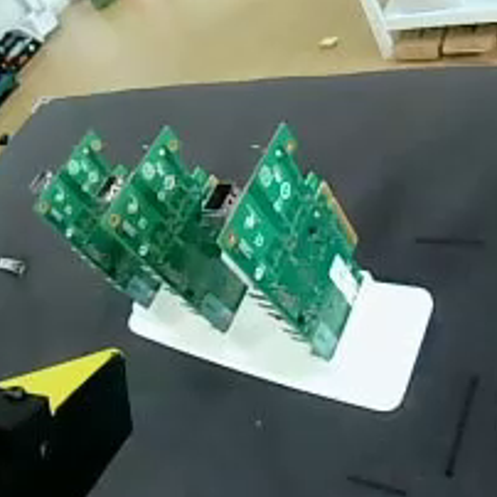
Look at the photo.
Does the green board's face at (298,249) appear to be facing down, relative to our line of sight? yes
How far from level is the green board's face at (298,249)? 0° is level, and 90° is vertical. 89°
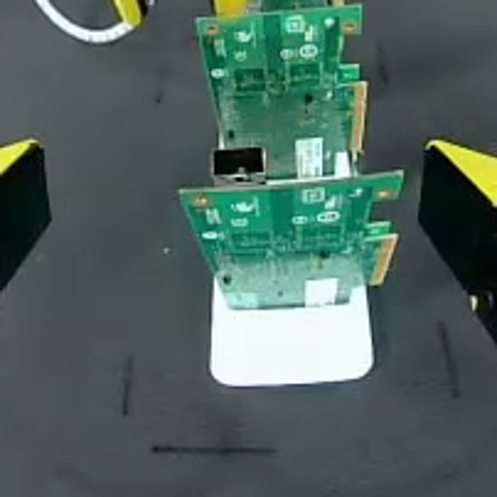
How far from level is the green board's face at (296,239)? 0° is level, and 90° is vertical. 90°
